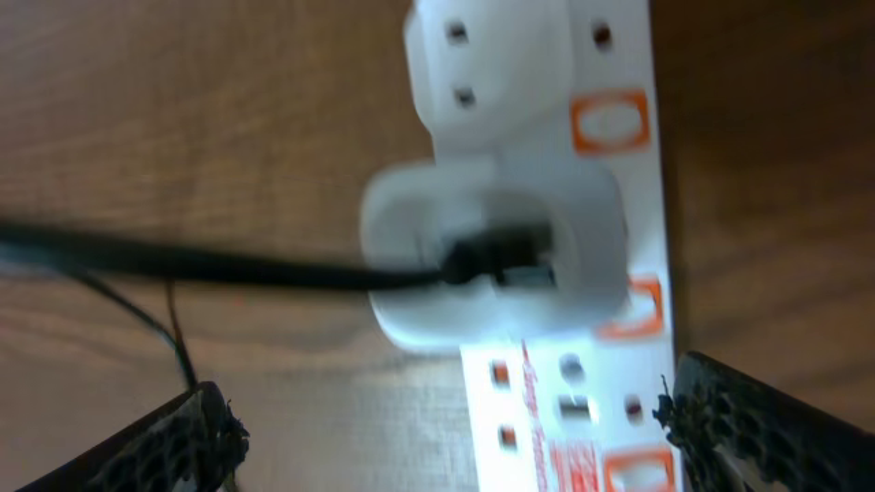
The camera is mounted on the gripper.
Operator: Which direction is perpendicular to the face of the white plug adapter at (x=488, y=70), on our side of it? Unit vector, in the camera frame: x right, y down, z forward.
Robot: (-0.34, 0.12, -0.93)
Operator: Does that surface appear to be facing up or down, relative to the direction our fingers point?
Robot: Up.
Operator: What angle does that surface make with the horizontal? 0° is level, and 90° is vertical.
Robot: 2°.
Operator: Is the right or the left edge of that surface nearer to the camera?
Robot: Right.
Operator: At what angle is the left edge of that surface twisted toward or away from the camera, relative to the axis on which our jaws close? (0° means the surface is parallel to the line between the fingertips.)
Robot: 20° away.
